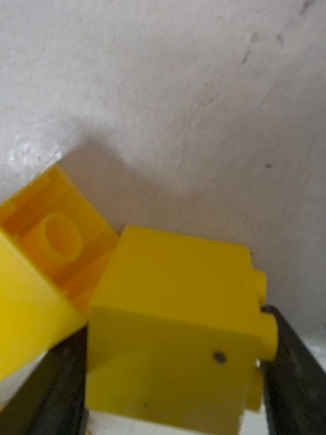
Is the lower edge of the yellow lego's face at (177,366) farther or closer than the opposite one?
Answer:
Farther
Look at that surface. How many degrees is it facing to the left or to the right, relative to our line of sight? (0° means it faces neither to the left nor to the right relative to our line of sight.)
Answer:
7° left
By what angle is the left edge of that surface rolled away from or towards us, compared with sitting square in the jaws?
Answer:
5° away
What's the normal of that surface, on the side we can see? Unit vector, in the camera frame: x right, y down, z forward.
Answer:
(-0.12, 0.44, -0.89)
